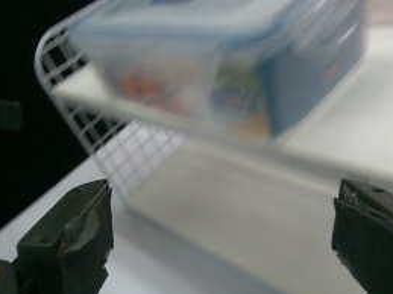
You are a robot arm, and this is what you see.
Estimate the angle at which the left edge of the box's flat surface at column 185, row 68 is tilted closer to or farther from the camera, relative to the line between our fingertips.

39 degrees farther.

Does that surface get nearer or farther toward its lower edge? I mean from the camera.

Farther.

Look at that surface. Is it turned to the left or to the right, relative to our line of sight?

Left.

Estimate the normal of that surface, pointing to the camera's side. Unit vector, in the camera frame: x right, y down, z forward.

[-0.63, 0.66, -0.42]

